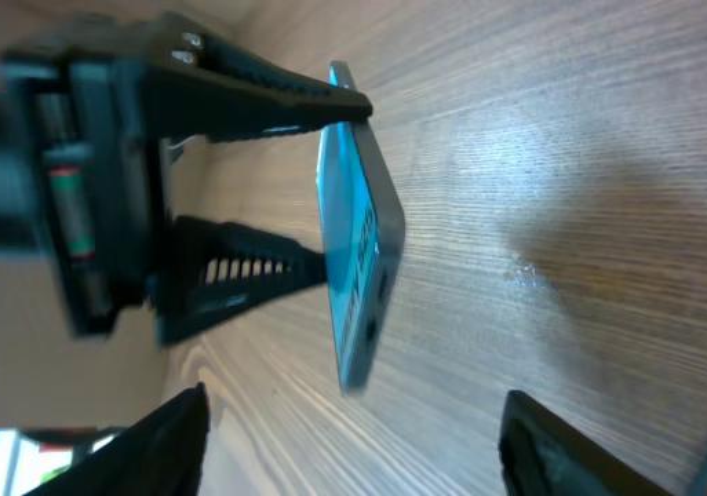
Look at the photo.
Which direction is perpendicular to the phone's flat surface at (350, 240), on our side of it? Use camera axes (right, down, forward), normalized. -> x=-0.98, y=-0.03, z=-0.20
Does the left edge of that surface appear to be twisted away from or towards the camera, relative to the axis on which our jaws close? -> away from the camera
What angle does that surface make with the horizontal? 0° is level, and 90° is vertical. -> 24°
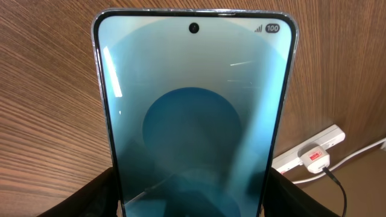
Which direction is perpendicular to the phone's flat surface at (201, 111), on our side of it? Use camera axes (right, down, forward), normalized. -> x=-0.03, y=0.35, z=-0.94
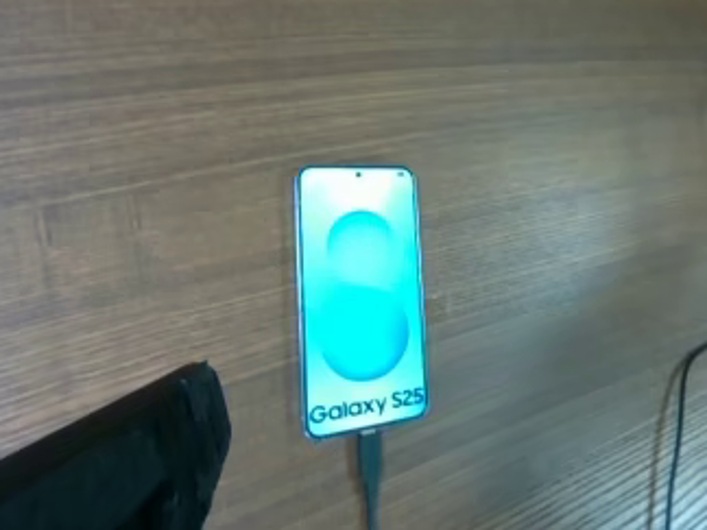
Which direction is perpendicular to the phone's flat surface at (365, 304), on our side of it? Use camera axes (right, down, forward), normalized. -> x=0.30, y=-0.05, z=-0.95
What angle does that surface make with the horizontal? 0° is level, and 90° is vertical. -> 2°
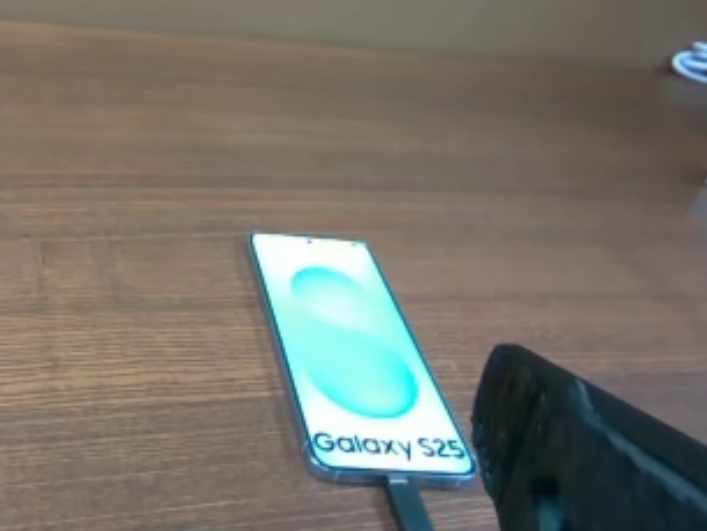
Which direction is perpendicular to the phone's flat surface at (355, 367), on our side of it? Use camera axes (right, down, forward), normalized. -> x=0.30, y=-0.76, z=-0.58
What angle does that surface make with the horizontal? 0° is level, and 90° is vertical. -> 2°
